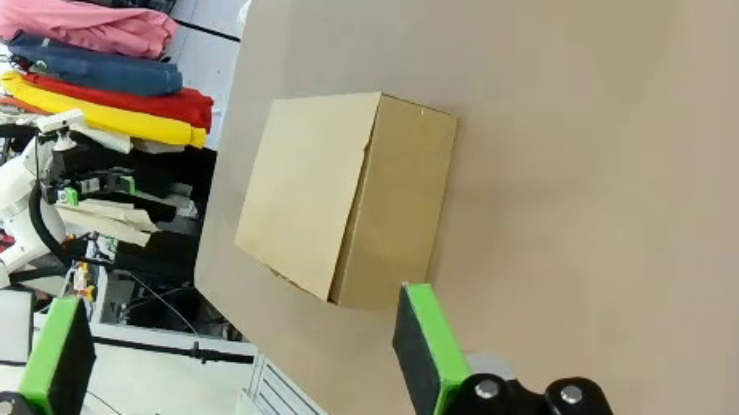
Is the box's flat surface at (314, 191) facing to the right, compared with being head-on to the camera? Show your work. Normal (right, down, forward): [-0.83, -0.17, -0.53]
Result: No.
